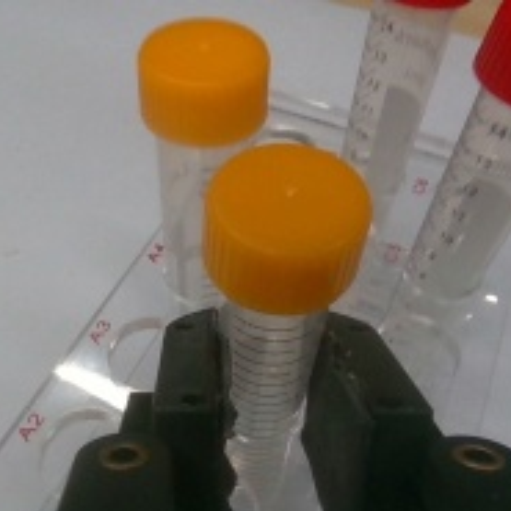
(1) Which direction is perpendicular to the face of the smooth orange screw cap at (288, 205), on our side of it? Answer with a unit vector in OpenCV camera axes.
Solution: [0.08, -0.60, -0.80]
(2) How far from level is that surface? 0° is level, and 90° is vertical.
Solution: 5 degrees
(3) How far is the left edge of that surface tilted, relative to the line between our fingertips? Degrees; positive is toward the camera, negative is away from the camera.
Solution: 0
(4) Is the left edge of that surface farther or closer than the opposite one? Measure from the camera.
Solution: Closer
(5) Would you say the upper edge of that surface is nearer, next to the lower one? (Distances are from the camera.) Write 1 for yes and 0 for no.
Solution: 0
